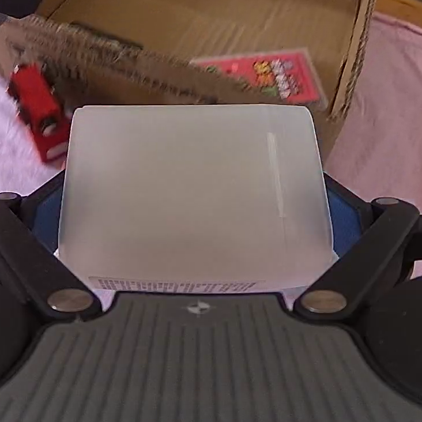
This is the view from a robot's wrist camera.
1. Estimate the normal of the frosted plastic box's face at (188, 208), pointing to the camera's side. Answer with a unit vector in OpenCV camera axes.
x=0.02, y=-0.17, z=-0.98
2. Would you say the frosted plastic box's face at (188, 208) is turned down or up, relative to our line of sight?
Up
